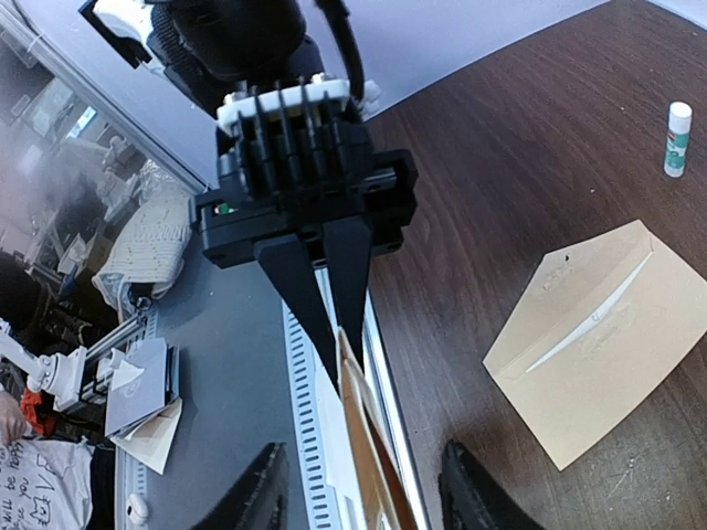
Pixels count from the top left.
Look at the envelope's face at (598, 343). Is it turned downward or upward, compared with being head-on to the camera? Upward
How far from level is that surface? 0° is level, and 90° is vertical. 0 degrees
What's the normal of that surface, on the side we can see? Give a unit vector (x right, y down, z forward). [-0.50, -0.48, -0.72]
